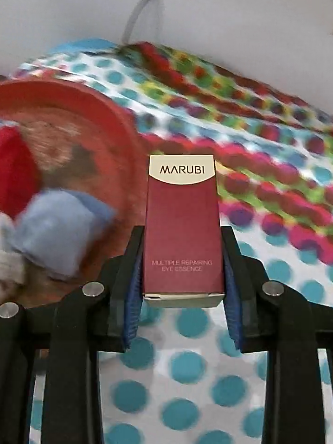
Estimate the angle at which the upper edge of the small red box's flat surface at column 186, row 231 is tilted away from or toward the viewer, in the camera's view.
Away from the viewer by 20 deg
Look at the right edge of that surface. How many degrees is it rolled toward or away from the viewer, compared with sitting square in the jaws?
Away from the viewer by 2 deg
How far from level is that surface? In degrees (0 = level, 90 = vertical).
9 deg
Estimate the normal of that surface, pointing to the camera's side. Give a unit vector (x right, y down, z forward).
(-0.02, -0.38, -0.93)
